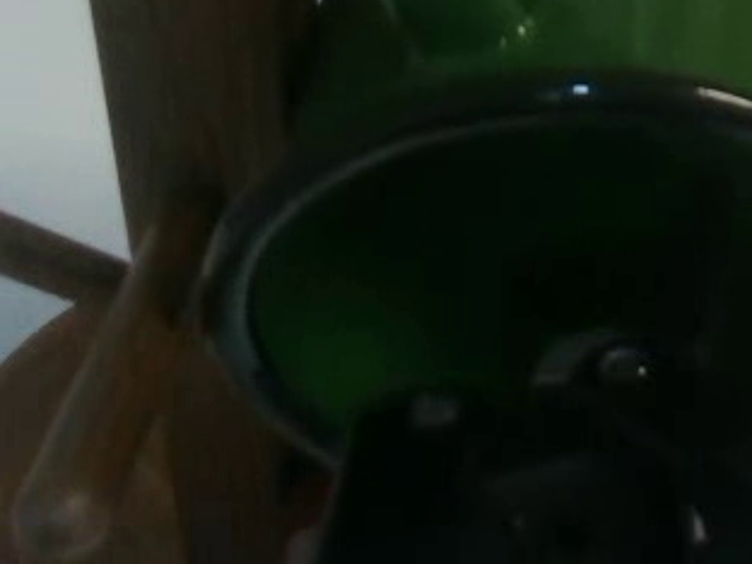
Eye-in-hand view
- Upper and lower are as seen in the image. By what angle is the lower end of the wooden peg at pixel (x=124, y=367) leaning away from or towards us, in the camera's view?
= 54° towards us
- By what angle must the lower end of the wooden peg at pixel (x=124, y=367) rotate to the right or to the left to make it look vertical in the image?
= Turn it 20° to the right
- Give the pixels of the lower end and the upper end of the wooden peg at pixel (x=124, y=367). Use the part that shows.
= (x=52, y=563) and (x=193, y=186)
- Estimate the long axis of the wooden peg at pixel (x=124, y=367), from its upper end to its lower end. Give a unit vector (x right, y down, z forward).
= [-0.05, 0.54, -0.84]
